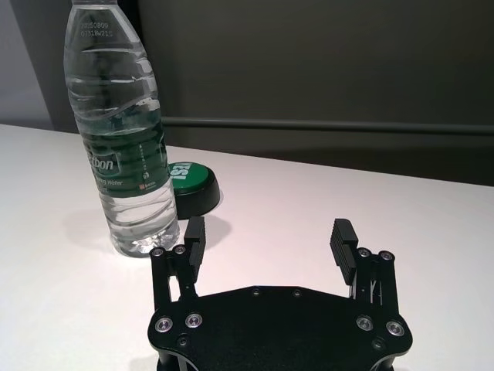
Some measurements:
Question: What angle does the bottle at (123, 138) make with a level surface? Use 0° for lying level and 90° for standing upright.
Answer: 87°

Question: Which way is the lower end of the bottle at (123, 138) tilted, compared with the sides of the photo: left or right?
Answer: right

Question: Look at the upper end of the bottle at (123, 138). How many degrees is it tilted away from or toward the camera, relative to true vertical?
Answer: away from the camera by 2°

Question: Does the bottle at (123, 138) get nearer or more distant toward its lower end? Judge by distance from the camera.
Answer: more distant

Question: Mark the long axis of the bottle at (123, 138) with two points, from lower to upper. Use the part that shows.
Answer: (146, 255) and (97, 0)

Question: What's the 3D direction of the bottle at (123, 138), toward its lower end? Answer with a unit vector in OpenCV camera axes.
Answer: [0.00, 0.89, 0.45]

